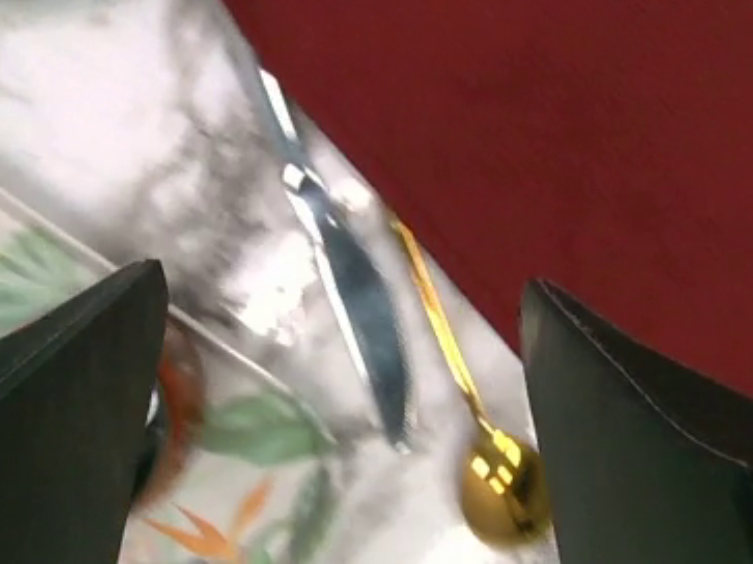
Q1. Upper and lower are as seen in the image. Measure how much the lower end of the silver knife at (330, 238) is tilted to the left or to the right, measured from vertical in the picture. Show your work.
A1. Ends: lower (419, 442); upper (241, 36)
Result: To the right by 24 degrees.

